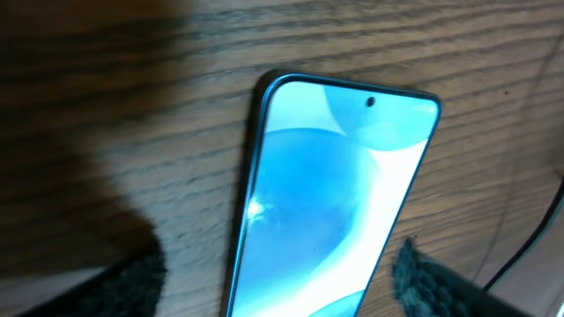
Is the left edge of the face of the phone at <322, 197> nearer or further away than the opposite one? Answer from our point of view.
Nearer.
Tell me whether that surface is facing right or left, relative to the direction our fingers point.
Right.
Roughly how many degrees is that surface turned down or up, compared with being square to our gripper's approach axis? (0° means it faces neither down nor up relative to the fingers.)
Down by 2 degrees.
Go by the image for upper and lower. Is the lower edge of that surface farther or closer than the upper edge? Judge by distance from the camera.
Farther.
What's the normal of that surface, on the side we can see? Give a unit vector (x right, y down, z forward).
(0.39, 0.44, -0.81)
